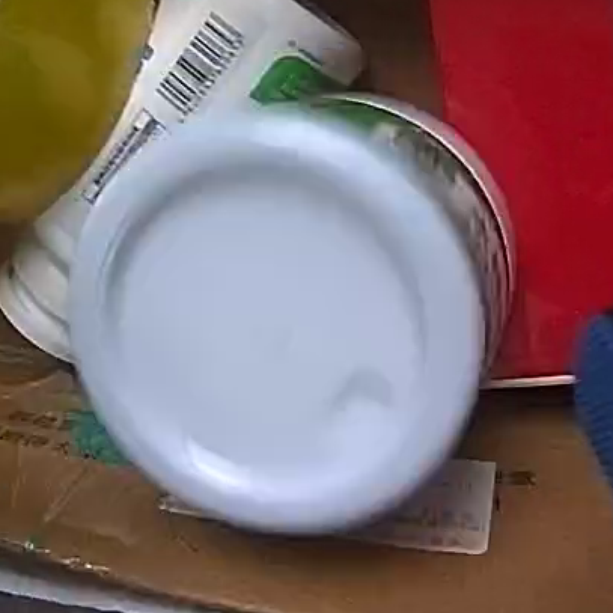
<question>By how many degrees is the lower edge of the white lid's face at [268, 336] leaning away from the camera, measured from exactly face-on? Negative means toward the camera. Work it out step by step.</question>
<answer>Normal (right, down, forward): (-0.23, 0.10, -0.97)
Result: 8</answer>
